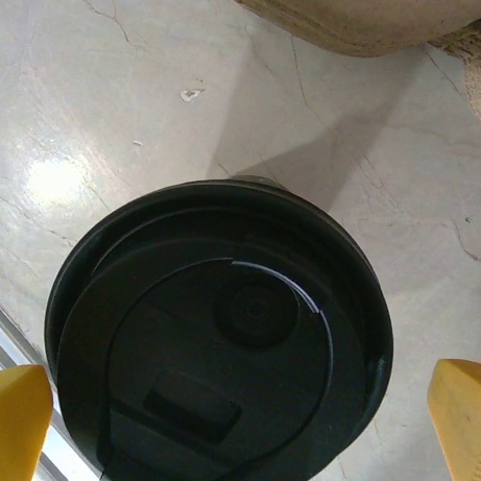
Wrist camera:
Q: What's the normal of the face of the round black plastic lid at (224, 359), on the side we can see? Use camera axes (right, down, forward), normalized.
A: [-0.05, 0.27, -0.96]
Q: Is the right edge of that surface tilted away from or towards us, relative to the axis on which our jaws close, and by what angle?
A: 3 degrees towards
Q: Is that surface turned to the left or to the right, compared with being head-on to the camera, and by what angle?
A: 6 degrees left
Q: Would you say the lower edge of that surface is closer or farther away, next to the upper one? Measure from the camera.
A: Farther away
